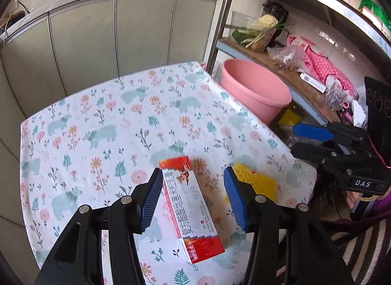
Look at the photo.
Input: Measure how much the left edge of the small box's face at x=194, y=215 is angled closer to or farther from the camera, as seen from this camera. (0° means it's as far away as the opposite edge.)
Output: closer by 10 deg
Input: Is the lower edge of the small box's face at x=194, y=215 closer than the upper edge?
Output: yes
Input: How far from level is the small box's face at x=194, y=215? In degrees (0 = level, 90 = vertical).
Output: 3 deg
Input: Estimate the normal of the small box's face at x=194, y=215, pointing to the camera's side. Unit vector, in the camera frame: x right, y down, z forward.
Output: [0.18, -0.61, -0.77]
